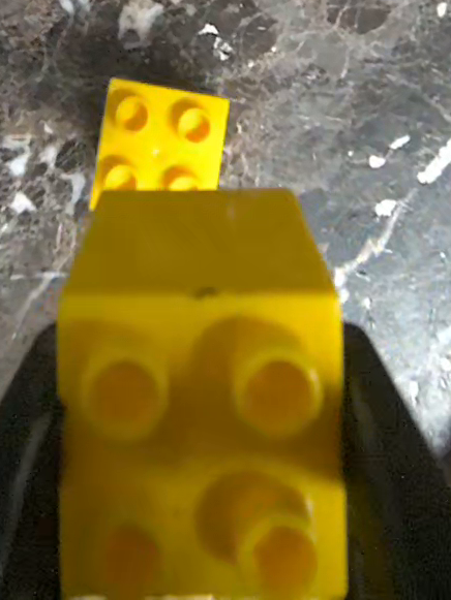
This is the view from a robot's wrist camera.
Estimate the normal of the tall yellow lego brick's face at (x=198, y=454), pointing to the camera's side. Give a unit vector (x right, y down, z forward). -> x=0.05, y=0.30, z=-0.95
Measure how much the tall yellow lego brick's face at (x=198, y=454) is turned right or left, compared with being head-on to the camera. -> Right by 1°.
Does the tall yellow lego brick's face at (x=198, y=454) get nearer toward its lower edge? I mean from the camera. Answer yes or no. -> No.
